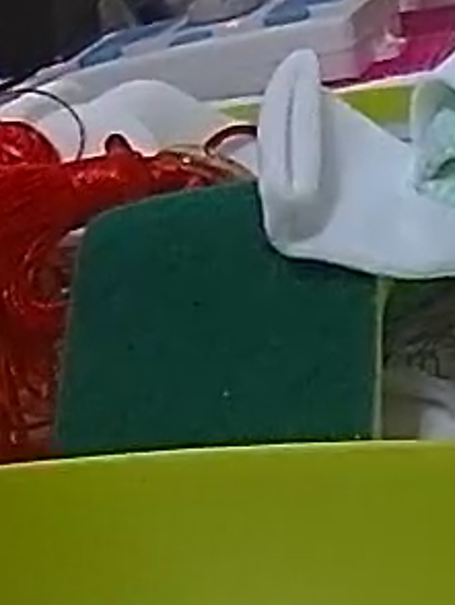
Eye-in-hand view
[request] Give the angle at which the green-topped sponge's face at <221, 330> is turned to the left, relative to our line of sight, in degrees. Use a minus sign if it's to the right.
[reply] 19
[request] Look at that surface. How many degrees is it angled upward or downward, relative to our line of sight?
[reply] 16° upward
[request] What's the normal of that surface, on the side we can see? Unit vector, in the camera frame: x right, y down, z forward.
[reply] x=-0.32, y=-0.28, z=-0.91
